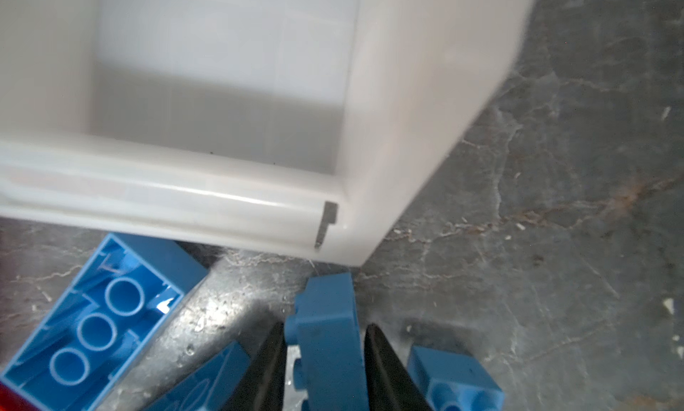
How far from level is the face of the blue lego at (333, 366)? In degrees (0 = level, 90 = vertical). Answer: 7°.
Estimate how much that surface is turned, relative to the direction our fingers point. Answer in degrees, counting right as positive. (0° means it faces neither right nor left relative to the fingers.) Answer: -1
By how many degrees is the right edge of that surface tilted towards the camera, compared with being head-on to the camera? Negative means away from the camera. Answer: -1
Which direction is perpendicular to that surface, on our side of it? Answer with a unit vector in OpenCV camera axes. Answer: [0.05, 0.04, -1.00]
